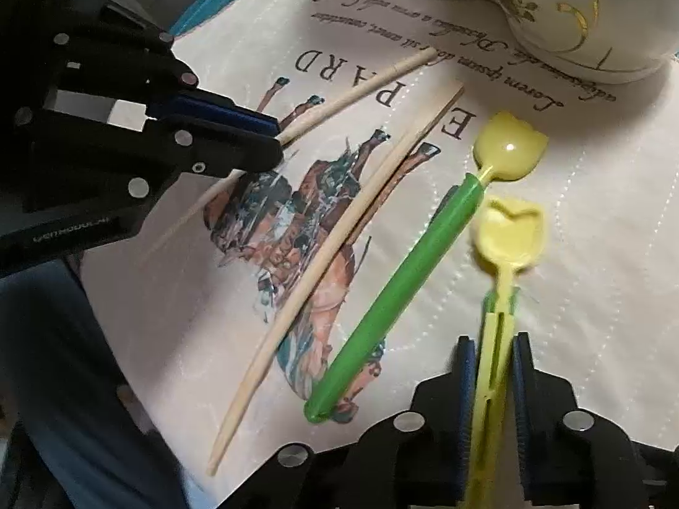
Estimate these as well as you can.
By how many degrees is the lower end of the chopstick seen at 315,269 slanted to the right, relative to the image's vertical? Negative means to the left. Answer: -33
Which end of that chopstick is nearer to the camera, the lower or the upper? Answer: the upper end
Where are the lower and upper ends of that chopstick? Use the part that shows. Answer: 208,474 and 458,82
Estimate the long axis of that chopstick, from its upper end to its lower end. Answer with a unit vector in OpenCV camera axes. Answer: (-0.57, 0.82, 0.09)
